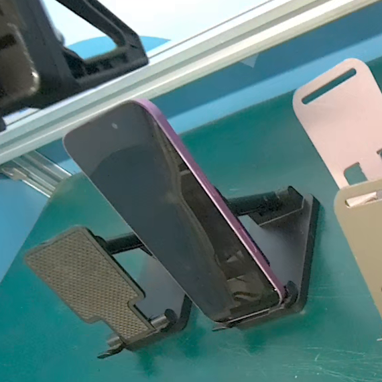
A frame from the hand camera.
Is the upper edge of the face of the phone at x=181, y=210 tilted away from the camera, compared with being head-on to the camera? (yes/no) no
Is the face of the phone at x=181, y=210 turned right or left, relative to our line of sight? left
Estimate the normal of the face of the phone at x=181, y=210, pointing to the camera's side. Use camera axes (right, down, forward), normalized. [-0.52, 0.44, -0.74]
